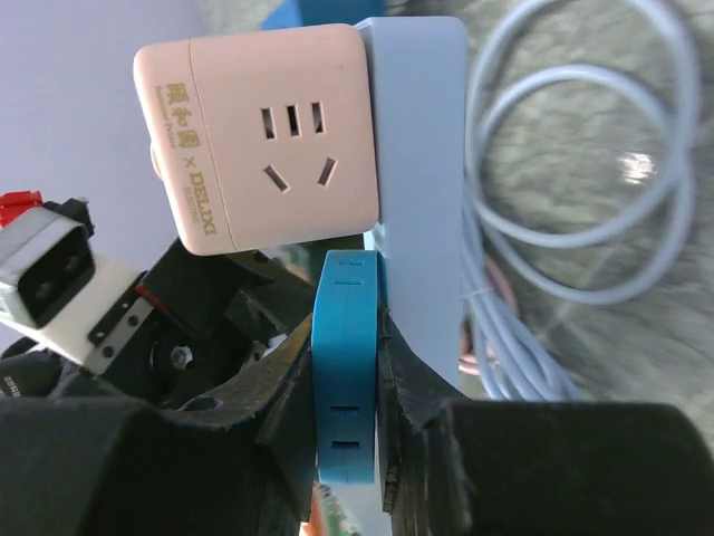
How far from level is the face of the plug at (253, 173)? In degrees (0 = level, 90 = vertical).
71°.
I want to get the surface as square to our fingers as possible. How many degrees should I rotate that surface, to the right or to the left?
Turn it to the left by 16°.
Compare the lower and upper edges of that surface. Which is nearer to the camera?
The upper edge.
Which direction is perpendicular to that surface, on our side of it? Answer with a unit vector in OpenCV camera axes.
[0.23, 0.42, -0.88]
